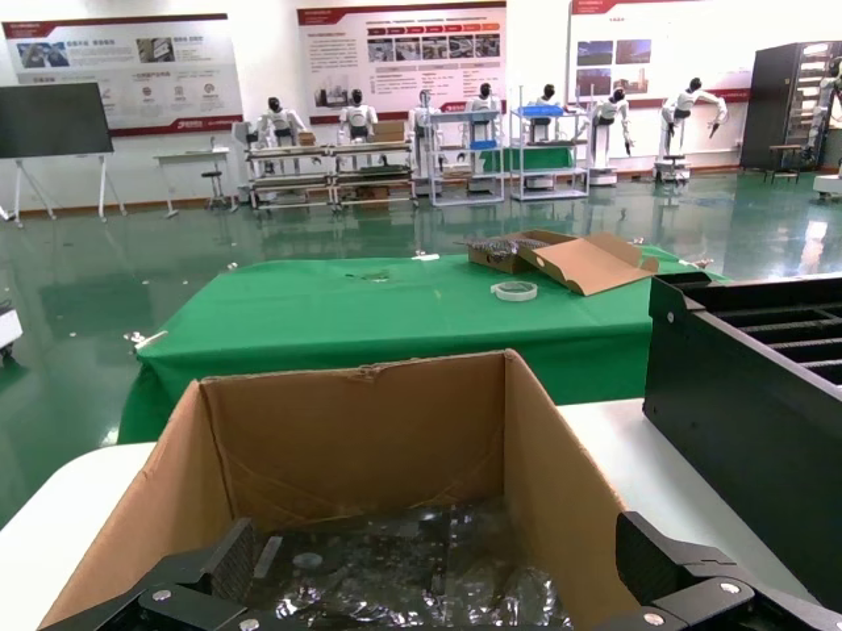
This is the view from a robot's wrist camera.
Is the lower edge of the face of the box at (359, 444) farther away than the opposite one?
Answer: yes
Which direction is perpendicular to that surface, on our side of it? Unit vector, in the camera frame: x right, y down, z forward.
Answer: x=0.10, y=0.36, z=-0.93
